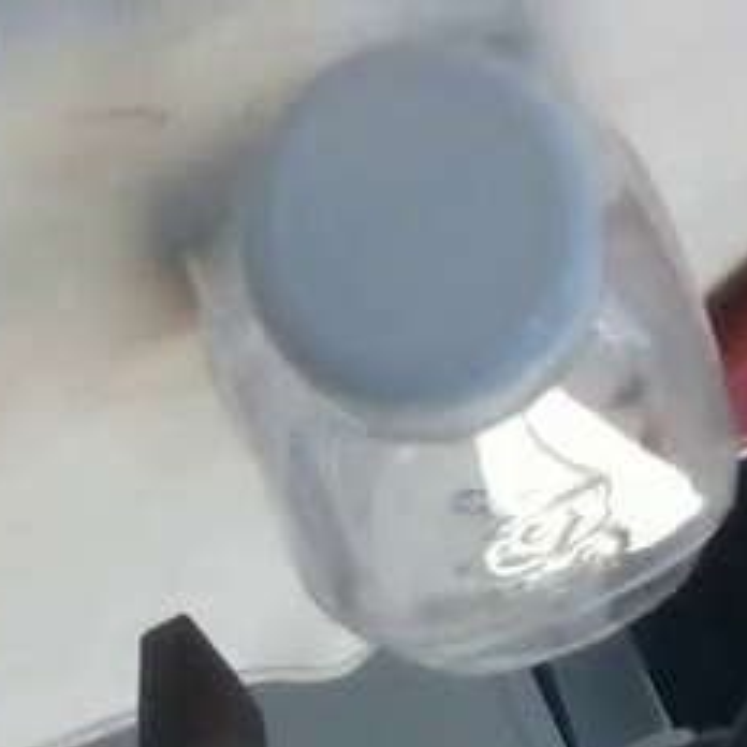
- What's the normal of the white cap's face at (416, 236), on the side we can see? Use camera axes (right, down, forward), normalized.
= (0.00, -0.15, -0.99)
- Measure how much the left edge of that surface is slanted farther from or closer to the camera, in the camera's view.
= closer by 1 degree
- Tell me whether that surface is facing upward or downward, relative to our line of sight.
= up
